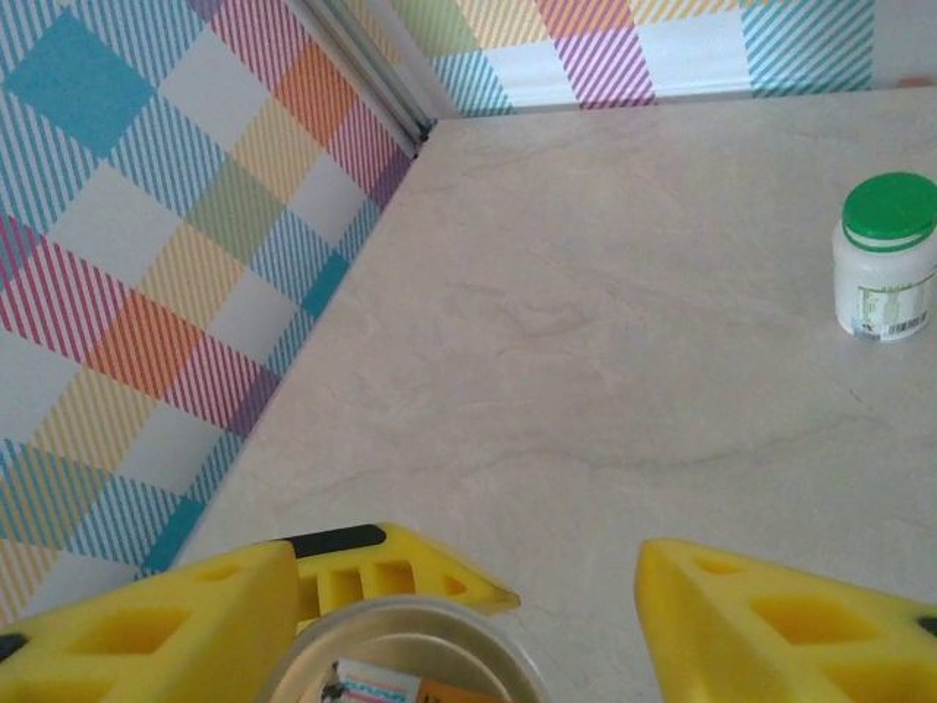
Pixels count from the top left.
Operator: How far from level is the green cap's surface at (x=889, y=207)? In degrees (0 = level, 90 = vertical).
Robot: 4°
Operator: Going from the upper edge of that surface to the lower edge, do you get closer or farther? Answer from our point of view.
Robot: Closer
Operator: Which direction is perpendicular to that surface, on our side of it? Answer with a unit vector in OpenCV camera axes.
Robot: [-0.51, -0.39, -0.77]
